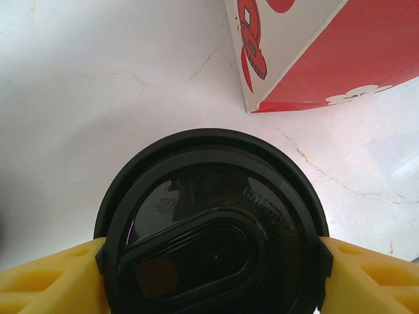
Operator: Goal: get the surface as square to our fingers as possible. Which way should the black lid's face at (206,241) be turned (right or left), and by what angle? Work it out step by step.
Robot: Normal (right, down, forward): x=0.05, y=-0.08, z=-1.00
Fingers: x=0.01, y=-0.43, z=0.90
Result: Turn it 5 degrees left
